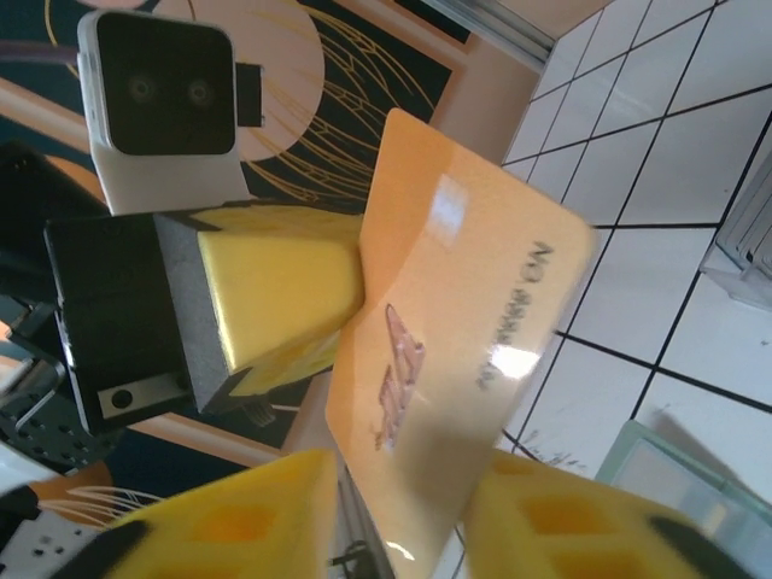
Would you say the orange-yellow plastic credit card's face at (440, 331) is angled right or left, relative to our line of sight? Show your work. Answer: Normal (right, down, forward): x=-0.87, y=0.02, z=-0.49
Result: Left.
